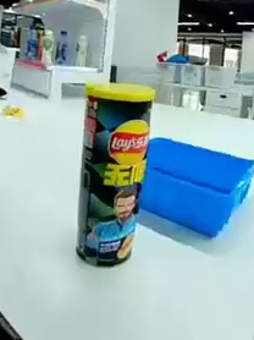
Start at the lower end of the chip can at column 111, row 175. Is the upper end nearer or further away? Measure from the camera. Nearer.
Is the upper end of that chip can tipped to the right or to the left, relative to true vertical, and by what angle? 0 deg.
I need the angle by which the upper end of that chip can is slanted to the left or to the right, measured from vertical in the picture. 6 deg right.
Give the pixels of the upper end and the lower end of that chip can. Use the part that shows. column 120, row 83 and column 101, row 265
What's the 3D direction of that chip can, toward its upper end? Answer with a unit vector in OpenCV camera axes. [0.10, -0.91, -0.40]
